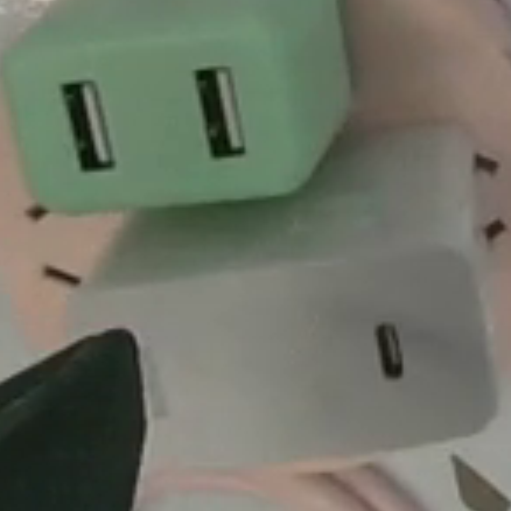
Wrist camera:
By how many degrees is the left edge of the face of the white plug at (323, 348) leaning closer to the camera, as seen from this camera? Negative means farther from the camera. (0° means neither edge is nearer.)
-8
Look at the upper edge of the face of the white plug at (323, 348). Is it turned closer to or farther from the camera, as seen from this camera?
Closer to the camera.
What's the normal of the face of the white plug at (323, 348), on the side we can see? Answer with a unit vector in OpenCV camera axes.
(-0.17, 0.35, -0.92)
